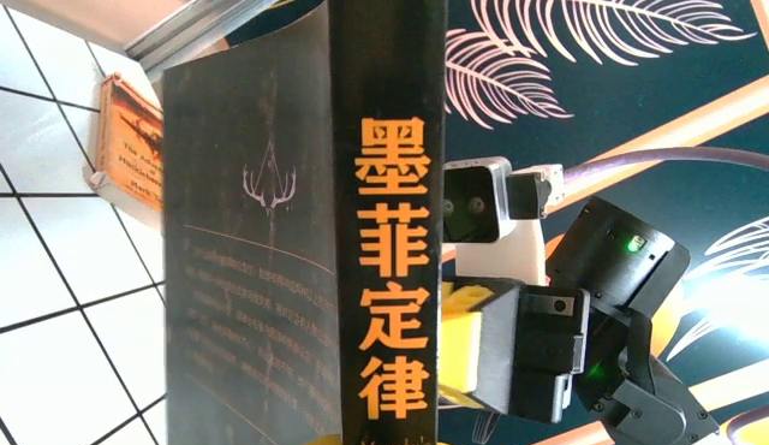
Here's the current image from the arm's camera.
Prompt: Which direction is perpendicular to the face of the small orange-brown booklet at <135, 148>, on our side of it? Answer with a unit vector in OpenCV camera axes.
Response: x=0.86, y=-0.46, z=-0.22

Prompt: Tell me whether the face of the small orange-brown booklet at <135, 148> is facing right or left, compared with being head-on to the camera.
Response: Right

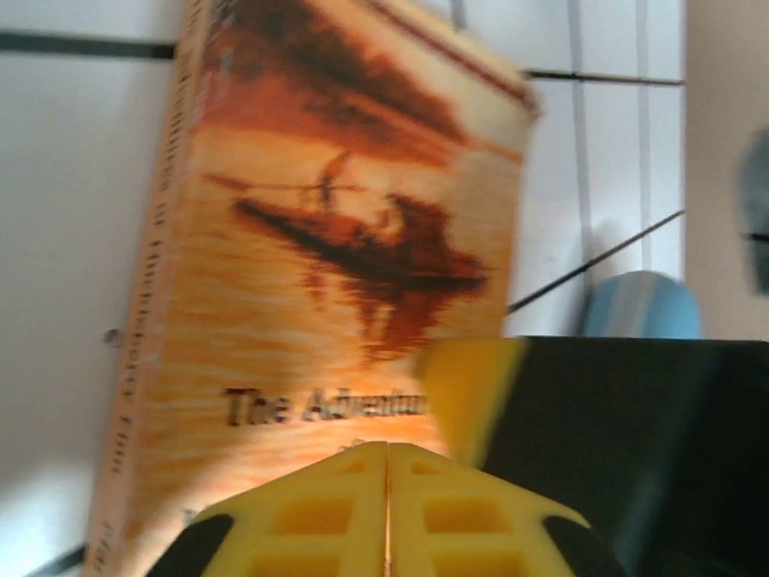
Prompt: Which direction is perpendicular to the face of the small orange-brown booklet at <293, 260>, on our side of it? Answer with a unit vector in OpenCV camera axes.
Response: x=0.64, y=0.07, z=-0.77

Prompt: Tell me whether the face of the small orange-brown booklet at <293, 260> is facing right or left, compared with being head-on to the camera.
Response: Right

